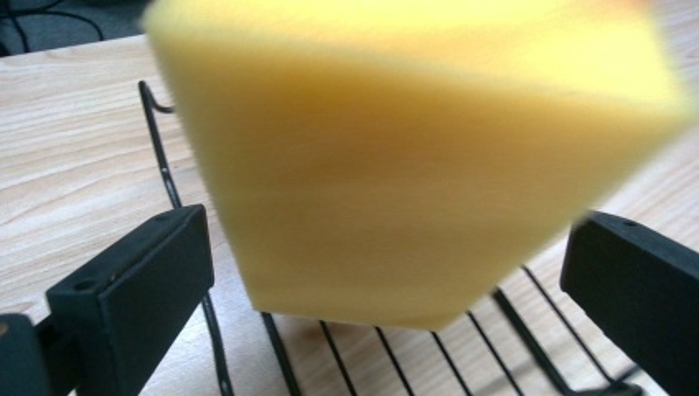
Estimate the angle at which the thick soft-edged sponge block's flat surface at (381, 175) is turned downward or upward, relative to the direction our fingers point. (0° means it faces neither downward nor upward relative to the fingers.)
downward by 37 deg
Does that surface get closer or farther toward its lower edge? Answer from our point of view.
farther
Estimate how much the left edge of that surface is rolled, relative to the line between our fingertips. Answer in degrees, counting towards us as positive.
-4
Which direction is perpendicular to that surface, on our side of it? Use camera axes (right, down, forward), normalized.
(-0.07, 0.81, -0.58)
